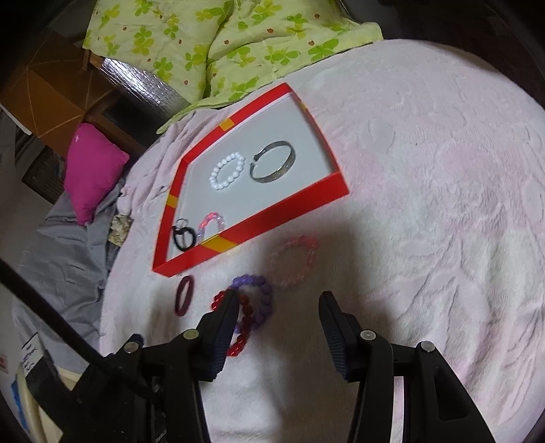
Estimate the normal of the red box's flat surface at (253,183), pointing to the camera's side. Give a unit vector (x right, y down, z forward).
x=-0.53, y=-0.45, z=-0.71
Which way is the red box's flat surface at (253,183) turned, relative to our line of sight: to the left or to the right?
left
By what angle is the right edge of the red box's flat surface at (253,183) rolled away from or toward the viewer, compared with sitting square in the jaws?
32° toward
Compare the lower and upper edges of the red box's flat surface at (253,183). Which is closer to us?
lower
